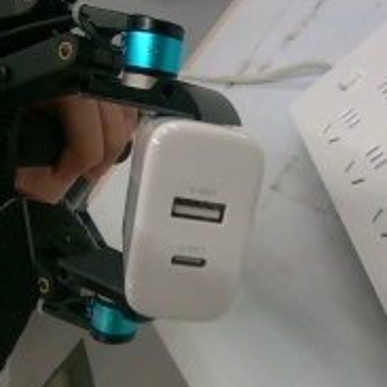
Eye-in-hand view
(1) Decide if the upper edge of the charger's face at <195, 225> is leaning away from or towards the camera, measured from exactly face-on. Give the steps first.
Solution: Normal (right, down, forward): (0.07, 0.20, -0.98)
Result: Towards.
